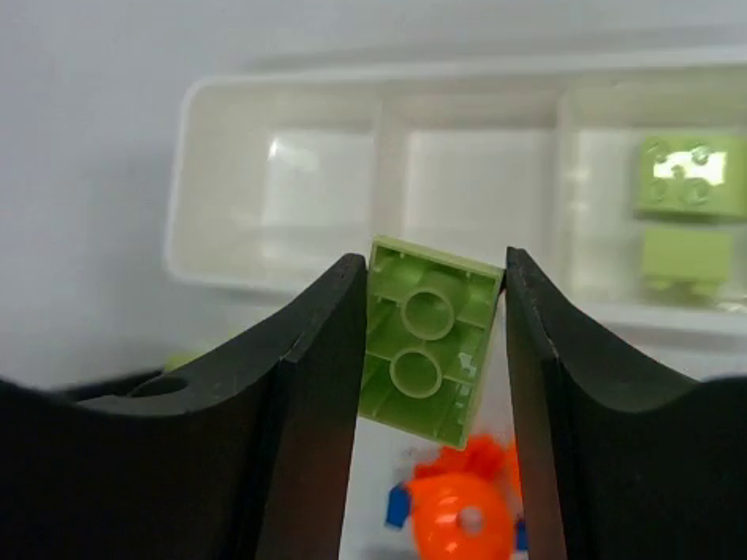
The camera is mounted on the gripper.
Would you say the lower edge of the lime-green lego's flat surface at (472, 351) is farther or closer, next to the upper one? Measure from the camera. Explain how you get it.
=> Normal (right, down, forward): (-0.19, 0.07, -0.98)
Result: farther
